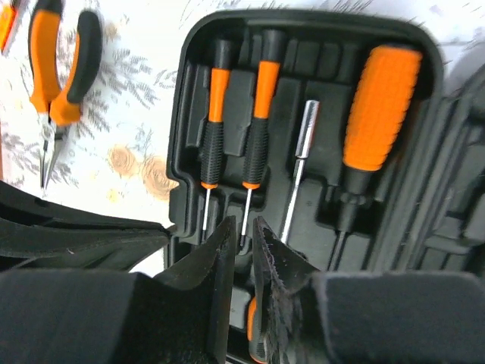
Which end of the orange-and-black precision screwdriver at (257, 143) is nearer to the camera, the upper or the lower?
the upper end
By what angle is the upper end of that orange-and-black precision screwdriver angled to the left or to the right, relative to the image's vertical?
to the right by 9°
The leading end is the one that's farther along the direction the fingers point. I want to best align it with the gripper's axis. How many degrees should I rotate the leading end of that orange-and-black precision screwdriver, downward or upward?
turn it downward by 64°
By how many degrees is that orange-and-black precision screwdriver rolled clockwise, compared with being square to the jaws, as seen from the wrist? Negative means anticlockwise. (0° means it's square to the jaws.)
9
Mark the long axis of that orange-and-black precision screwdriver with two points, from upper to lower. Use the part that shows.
(274, 29) and (241, 246)
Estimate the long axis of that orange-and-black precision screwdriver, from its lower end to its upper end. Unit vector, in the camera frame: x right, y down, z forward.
x=0.13, y=-0.91, z=-0.39
